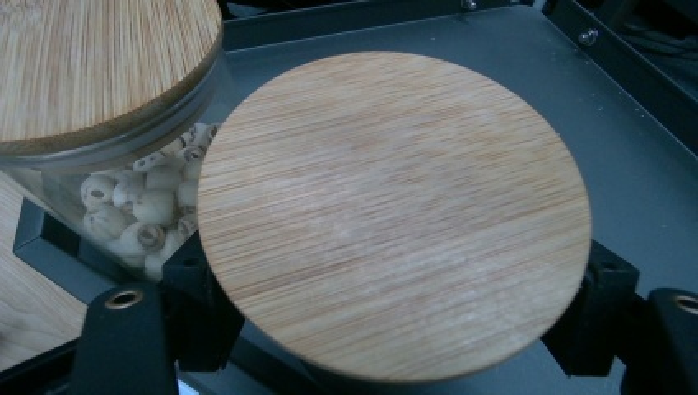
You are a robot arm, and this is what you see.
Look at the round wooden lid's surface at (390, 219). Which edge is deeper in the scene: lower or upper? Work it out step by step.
Normal (right, down, forward): x=0.01, y=-0.51, z=-0.86
Result: the upper edge
